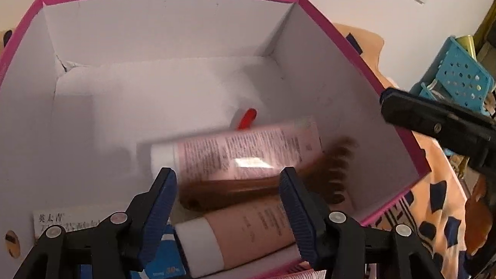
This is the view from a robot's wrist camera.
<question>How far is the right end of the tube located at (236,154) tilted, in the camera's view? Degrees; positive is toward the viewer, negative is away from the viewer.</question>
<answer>-18</answer>
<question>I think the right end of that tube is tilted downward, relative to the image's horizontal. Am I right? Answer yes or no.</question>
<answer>No.</answer>
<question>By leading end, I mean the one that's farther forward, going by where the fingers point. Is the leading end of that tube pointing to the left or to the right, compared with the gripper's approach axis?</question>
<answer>Right.</answer>
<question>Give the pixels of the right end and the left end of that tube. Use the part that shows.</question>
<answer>(320,140) and (150,165)</answer>
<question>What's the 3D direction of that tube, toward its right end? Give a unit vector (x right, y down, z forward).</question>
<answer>(0.94, -0.12, 0.33)</answer>
